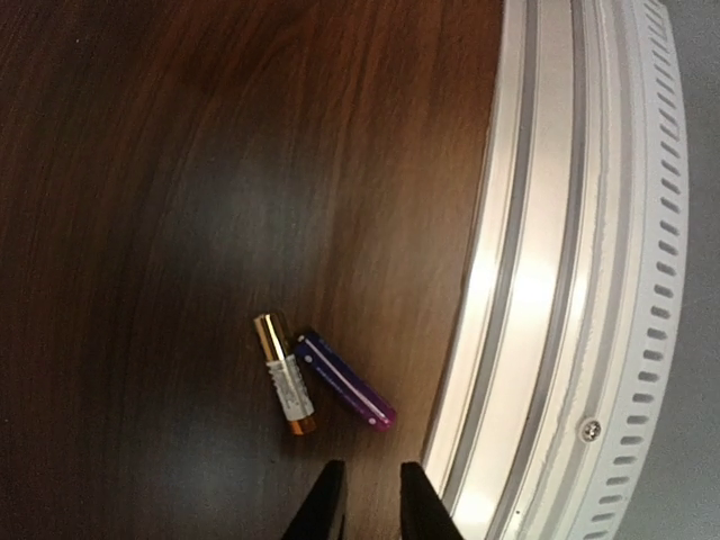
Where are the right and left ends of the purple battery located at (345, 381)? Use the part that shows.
(390, 425) and (300, 336)
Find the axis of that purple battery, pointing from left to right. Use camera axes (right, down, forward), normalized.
[0.68, 0.73, 0.04]
